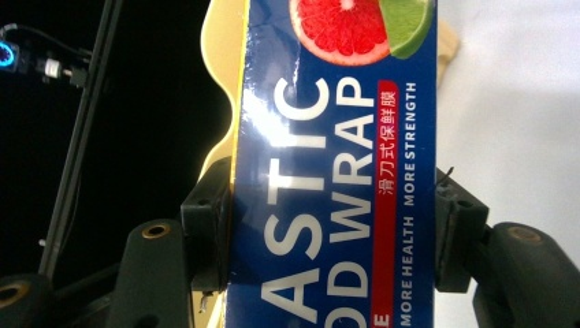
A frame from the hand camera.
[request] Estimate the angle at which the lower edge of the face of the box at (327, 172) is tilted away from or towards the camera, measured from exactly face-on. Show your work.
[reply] Normal (right, down, forward): x=-0.05, y=-0.10, z=-0.99
Result: Towards the camera by 4°
